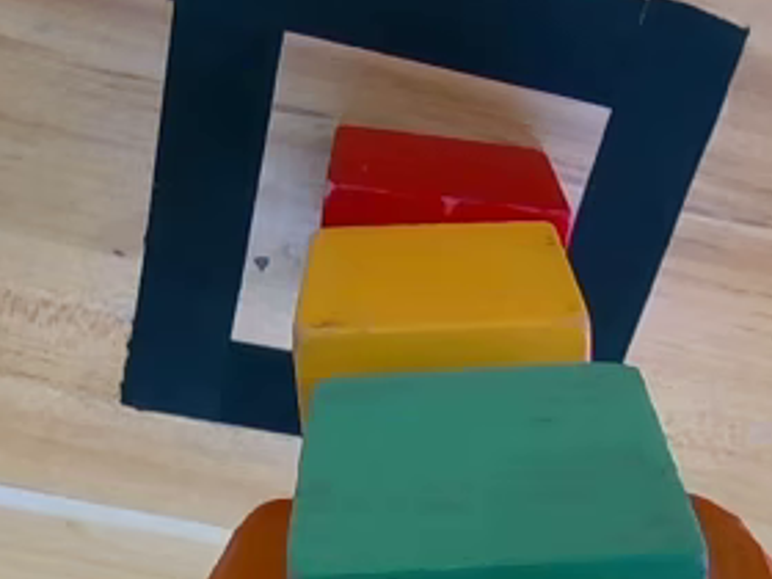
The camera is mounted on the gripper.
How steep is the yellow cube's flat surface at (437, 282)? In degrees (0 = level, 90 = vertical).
85 degrees

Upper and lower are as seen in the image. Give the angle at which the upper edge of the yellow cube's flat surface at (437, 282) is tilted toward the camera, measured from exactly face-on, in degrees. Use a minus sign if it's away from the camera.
-63

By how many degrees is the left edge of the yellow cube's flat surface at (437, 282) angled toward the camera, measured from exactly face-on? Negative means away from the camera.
-1

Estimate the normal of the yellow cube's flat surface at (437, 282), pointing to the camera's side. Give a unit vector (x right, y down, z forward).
x=-0.03, y=-0.89, z=-0.45

